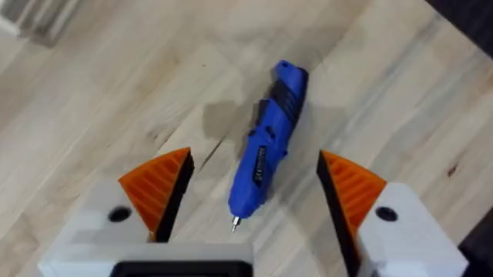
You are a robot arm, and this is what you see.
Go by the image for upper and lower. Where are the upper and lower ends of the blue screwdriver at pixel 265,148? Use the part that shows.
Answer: 298,65 and 232,231
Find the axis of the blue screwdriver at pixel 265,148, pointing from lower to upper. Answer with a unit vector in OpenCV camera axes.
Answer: [0.37, -0.93, 0.03]
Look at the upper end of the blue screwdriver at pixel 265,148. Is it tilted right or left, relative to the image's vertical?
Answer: Right.
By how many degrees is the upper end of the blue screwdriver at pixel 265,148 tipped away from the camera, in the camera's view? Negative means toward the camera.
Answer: 1
